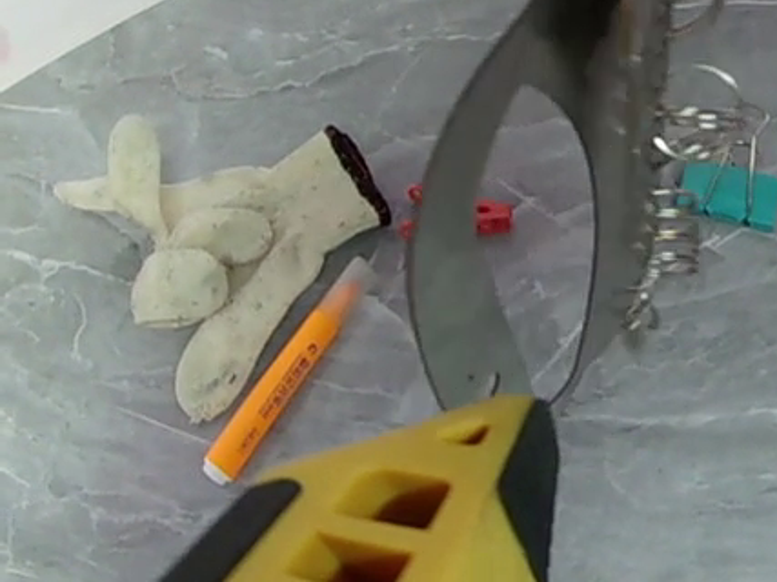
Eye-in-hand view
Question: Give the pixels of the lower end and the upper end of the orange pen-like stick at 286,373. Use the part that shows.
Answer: 211,479 and 369,264

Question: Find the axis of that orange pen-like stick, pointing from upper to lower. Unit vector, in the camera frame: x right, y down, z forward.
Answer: x=-0.57, y=0.74, z=-0.35

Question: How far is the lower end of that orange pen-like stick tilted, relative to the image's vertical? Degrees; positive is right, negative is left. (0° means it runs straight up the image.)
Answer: -36

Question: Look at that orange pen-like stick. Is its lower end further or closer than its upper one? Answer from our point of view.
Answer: closer

